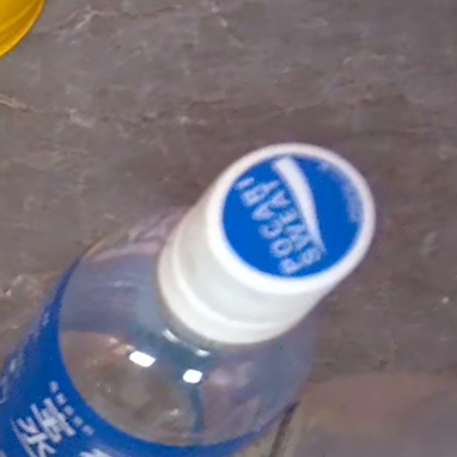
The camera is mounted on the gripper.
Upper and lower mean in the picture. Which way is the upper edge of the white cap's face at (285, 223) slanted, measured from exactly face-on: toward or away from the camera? away
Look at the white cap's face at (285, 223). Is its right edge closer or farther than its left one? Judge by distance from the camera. farther
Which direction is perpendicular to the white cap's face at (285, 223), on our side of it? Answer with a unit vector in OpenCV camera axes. x=0.37, y=-0.45, z=-0.81
